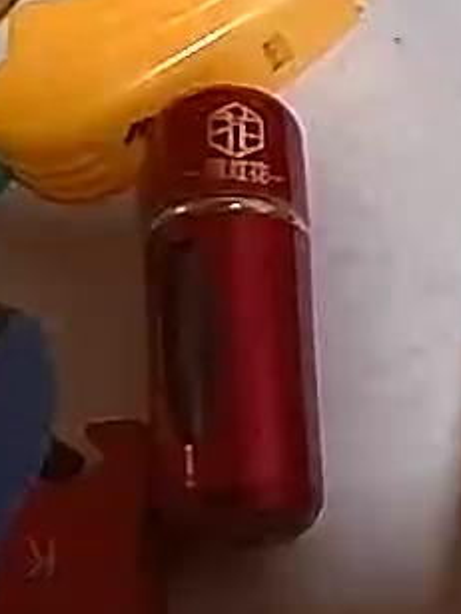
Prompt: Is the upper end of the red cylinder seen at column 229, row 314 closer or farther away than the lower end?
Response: Farther away.

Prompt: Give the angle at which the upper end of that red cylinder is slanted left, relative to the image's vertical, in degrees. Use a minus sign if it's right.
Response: 5

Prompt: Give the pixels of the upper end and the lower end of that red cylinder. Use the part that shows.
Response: column 212, row 84 and column 254, row 543

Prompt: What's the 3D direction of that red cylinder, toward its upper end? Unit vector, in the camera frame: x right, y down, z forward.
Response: (-0.07, -0.95, 0.31)

